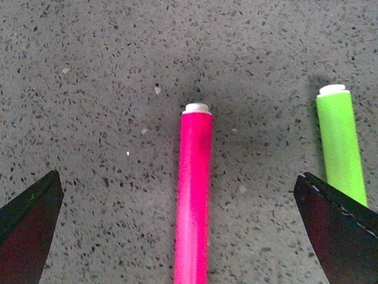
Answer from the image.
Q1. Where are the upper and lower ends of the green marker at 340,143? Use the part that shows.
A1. 329,85 and 351,206

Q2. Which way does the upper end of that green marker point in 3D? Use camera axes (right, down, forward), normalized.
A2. x=-0.09, y=-0.99, z=0.07

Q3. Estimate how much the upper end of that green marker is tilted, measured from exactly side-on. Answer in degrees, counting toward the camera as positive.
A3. -1

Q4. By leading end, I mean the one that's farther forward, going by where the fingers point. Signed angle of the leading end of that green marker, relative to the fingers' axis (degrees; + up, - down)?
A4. 50

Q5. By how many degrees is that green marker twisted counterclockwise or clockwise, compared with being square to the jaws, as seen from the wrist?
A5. 7° counterclockwise

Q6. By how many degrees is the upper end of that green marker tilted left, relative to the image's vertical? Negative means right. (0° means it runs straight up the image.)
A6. 11

